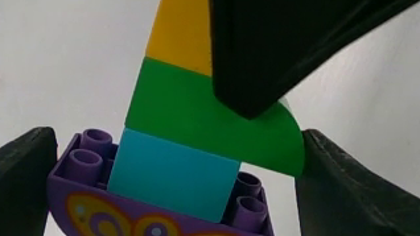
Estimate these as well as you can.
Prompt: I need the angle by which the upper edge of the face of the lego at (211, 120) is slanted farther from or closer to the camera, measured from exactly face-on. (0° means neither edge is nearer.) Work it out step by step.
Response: Normal (right, down, forward): (0.00, 0.34, -0.94)
Result: closer to the camera by 20°

